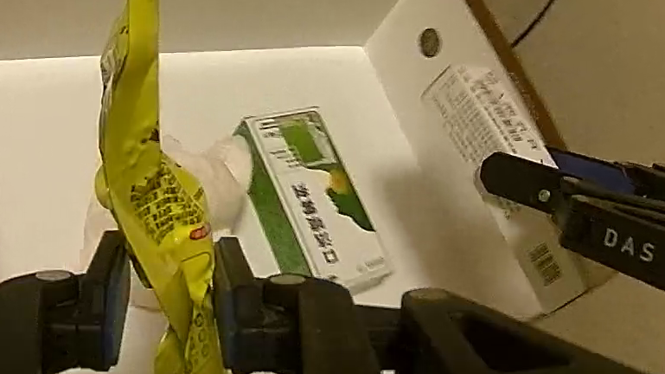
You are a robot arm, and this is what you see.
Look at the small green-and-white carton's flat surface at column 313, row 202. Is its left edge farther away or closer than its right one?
closer

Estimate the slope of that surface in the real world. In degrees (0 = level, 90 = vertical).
1°

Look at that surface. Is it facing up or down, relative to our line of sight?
up

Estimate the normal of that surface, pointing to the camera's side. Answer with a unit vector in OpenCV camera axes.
x=0.49, y=-0.45, z=-0.75

